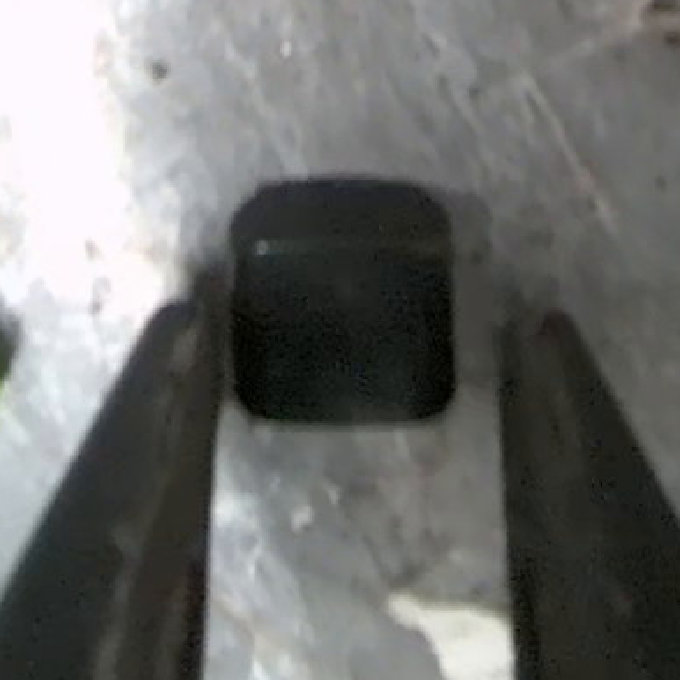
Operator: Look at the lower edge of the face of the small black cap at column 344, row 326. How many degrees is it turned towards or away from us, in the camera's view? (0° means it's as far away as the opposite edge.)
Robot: 37° away
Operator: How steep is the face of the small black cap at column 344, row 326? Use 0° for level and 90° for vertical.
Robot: 3°
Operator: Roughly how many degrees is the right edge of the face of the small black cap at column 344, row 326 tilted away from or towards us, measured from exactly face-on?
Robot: 4° towards
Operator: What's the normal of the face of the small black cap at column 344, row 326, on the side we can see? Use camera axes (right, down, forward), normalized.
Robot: [-0.06, 0.61, -0.79]
